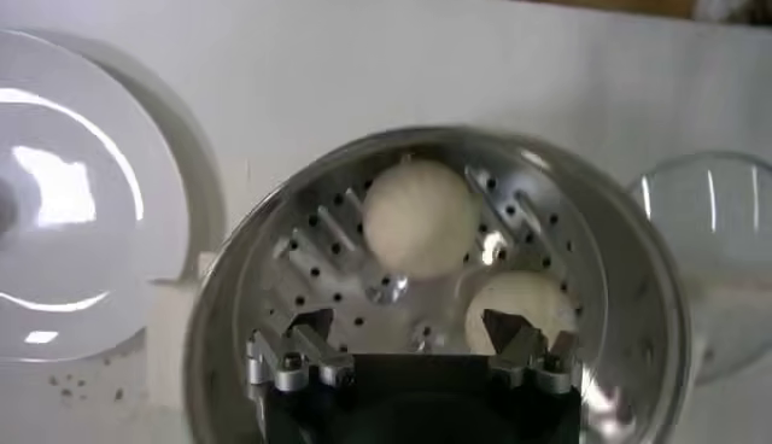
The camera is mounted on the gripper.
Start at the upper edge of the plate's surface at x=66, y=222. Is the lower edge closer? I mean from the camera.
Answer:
No
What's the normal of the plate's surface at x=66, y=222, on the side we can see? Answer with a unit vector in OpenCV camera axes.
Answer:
[0.03, 0.20, -0.98]
